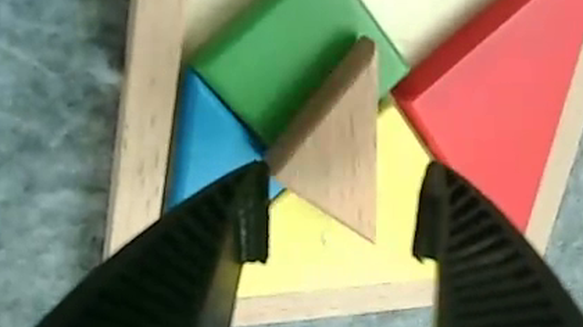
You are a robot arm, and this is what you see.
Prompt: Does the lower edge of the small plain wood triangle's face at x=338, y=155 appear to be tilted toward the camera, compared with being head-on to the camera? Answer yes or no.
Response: no

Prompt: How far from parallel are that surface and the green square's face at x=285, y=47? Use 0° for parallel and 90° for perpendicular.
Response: 5°

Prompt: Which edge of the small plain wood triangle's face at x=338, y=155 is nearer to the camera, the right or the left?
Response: left

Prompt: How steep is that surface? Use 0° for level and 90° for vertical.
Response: 5°

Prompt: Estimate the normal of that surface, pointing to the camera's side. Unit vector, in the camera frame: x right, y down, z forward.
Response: (0.45, 0.41, -0.79)

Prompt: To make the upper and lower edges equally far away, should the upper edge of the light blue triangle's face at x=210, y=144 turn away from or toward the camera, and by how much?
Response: turn it away from the camera by 26°

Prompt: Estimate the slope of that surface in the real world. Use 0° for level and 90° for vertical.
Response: 1°

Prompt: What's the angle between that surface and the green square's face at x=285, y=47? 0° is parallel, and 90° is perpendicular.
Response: 1°

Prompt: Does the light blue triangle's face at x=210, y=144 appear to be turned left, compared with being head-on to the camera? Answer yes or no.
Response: no

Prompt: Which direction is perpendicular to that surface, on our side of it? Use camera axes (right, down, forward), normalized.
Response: (0.37, 0.45, -0.81)

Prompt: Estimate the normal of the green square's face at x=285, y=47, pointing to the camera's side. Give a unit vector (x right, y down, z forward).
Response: (0.36, 0.43, -0.83)

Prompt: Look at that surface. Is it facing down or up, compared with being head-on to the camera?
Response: down

